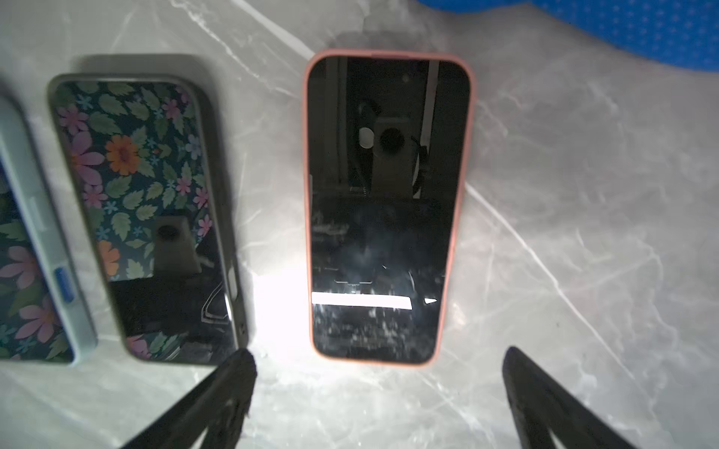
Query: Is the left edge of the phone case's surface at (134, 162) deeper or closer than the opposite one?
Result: deeper
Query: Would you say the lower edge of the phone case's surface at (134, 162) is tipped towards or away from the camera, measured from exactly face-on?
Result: away from the camera
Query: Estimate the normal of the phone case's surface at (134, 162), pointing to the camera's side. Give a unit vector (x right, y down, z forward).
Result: (-0.09, 0.32, -0.94)
